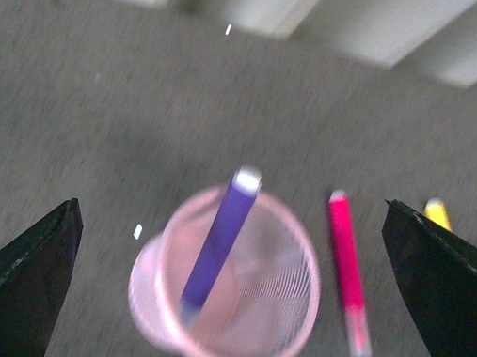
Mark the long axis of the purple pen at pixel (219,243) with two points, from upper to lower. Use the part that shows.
(254,168) and (180,324)
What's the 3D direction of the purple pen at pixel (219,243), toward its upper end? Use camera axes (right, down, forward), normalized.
[0.38, -0.84, -0.39]
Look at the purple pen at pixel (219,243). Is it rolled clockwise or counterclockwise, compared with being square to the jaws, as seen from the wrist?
CW
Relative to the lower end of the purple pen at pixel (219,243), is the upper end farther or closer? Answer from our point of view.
closer
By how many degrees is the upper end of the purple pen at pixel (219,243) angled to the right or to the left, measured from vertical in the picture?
right by 25 degrees
